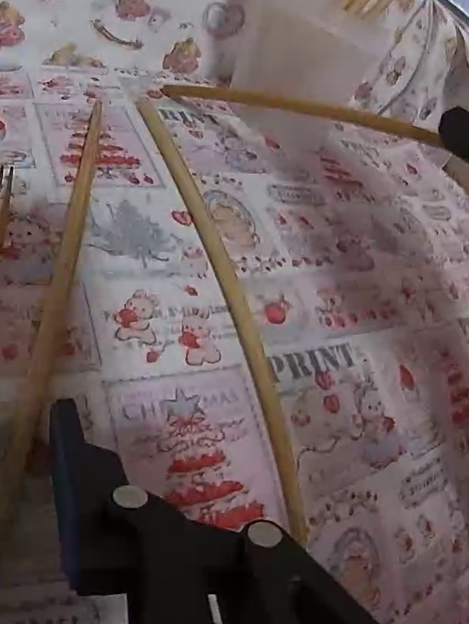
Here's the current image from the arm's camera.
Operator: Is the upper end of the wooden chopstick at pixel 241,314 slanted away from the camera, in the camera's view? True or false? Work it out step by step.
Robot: Ends: upper 141,96; lower 302,544
Axis, lower to upper (right, down, forward): [-0.32, -0.84, 0.44]
Result: True
